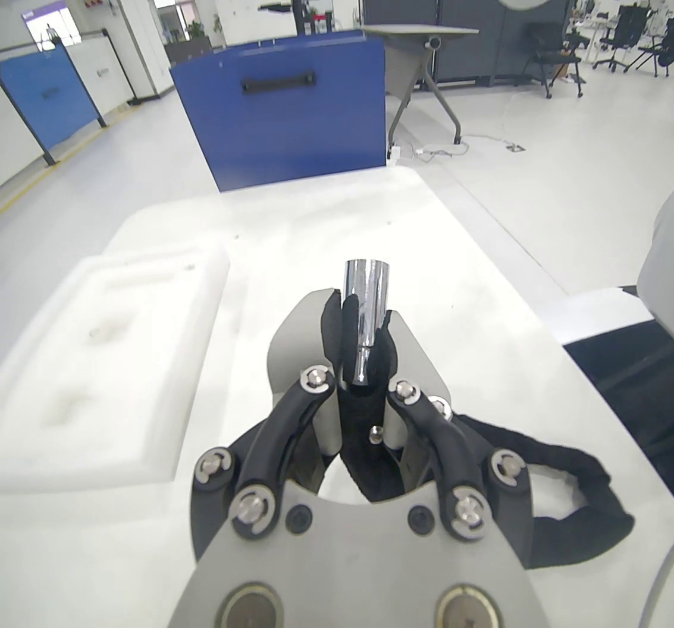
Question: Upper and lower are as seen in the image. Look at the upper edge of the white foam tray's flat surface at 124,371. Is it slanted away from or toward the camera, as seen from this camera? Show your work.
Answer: Normal (right, down, forward): [-0.19, -0.68, -0.71]
Result: away

